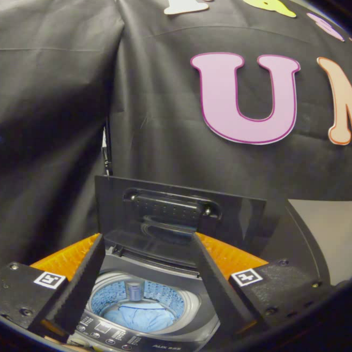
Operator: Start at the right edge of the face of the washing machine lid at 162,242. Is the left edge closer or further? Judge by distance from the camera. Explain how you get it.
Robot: Normal (right, down, forward): [-0.24, 0.20, -0.95]
Result: Further.
